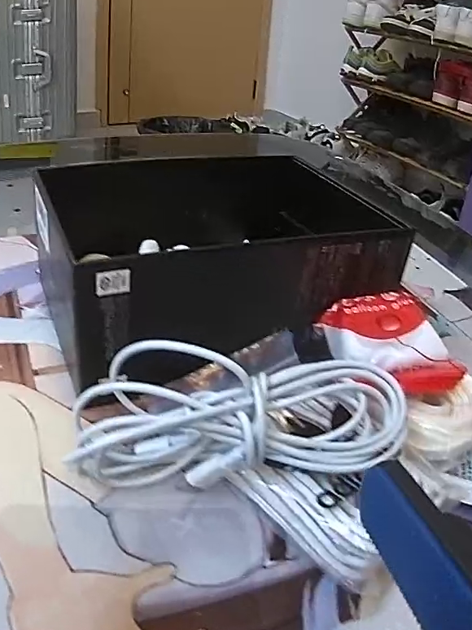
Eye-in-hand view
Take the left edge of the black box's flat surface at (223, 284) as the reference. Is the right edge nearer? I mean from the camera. nope
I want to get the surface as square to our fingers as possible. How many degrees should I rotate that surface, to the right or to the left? turn it left by 20 degrees
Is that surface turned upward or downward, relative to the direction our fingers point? down
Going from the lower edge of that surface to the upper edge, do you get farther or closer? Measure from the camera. closer
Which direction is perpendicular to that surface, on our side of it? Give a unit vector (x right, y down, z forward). [0.46, 0.53, -0.72]
